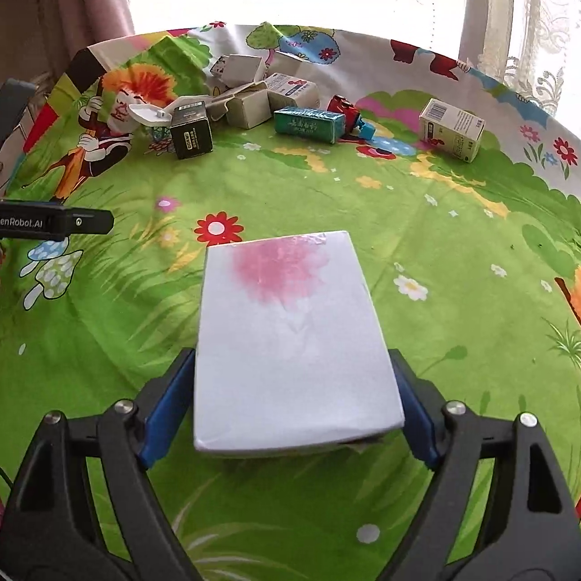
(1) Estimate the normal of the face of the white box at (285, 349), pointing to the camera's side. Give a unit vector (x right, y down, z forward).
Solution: x=-0.03, y=-0.59, z=-0.81
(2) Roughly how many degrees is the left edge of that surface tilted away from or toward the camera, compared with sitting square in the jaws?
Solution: 2 degrees away from the camera
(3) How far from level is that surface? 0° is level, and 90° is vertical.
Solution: 1 degree
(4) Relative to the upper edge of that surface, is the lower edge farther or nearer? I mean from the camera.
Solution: Nearer
